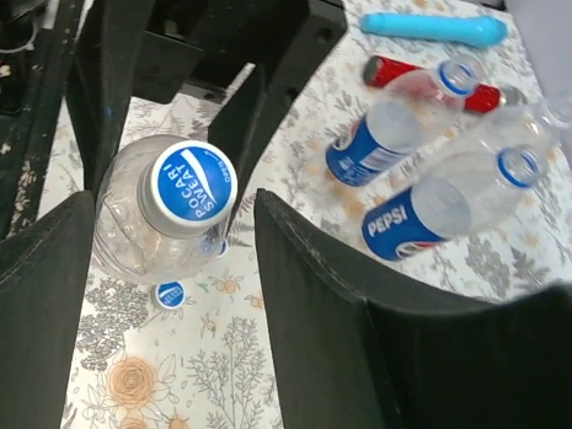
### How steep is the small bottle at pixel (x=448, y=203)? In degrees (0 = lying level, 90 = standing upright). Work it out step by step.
Ends: right (x=539, y=156); left (x=367, y=244)
Axis, left to right (right, down, forward): (0.54, -0.40, -0.74)
Up: (0.42, -0.34, -0.84)
Result: 81 deg

